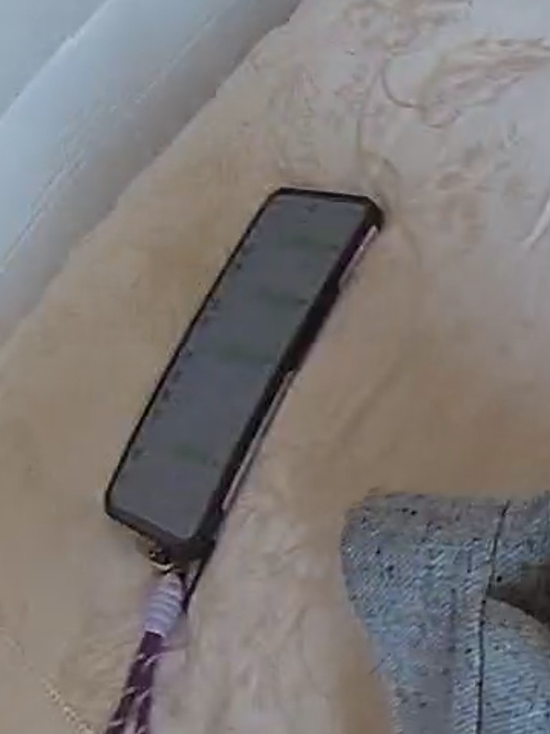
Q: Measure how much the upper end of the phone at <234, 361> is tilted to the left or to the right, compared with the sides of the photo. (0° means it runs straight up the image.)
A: right by 28°
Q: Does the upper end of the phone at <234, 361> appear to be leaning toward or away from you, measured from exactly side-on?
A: away
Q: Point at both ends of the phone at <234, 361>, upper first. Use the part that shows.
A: <341, 179> and <144, 551>
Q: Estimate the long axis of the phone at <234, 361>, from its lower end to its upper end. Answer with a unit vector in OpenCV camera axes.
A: x=0.48, y=-0.84, z=0.26
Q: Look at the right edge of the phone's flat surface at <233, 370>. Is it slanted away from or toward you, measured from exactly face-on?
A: toward
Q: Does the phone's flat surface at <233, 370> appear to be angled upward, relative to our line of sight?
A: yes
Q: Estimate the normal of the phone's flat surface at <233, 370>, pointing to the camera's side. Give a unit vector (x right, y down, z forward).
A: x=-0.57, y=-0.52, z=-0.64
